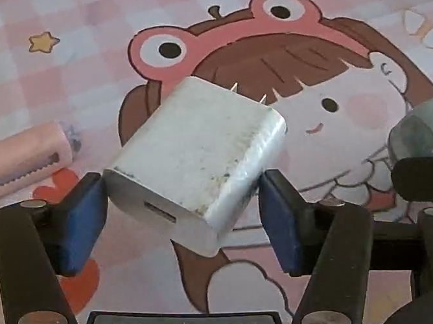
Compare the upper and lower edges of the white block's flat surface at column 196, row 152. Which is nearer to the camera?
Lower
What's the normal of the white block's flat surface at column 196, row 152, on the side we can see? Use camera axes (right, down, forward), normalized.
(0.00, -0.60, -0.80)
